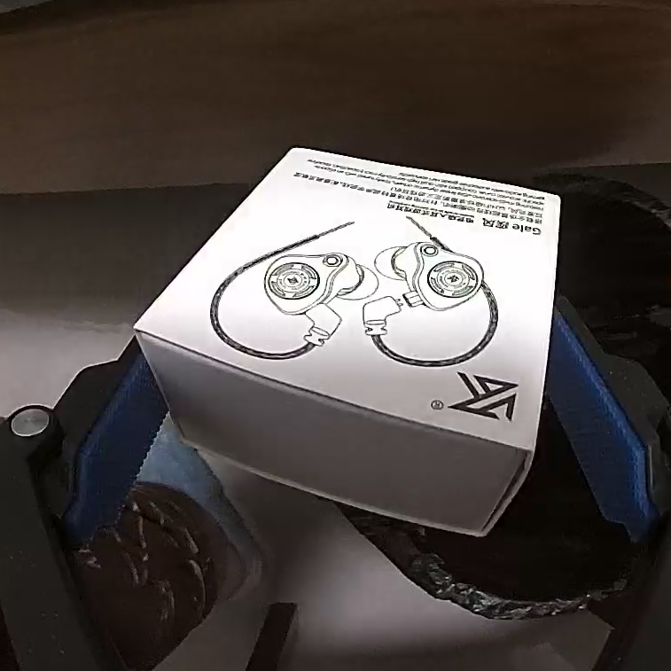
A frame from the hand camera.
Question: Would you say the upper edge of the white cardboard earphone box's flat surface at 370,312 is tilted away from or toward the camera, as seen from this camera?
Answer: away

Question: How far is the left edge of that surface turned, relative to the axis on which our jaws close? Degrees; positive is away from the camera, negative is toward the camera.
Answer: 0

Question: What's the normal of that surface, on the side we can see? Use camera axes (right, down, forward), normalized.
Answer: [-0.02, -0.63, -0.78]

